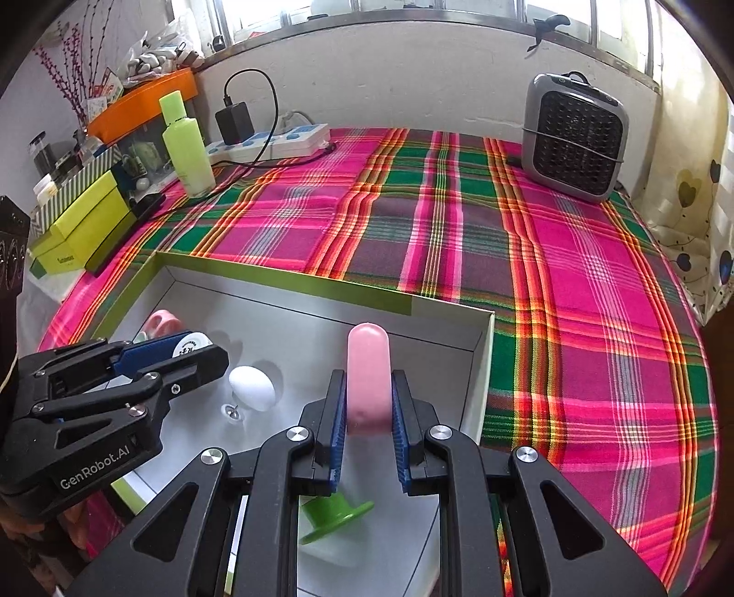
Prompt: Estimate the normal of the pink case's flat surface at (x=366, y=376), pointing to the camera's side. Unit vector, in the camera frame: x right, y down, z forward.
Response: (0.00, -0.57, -0.82)

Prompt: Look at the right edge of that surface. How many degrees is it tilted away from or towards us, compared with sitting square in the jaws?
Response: 1° towards

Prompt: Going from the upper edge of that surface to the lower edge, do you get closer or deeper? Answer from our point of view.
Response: Closer

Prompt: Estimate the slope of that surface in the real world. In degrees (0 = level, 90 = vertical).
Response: 7°

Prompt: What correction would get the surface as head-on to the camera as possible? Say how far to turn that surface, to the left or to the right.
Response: 0°

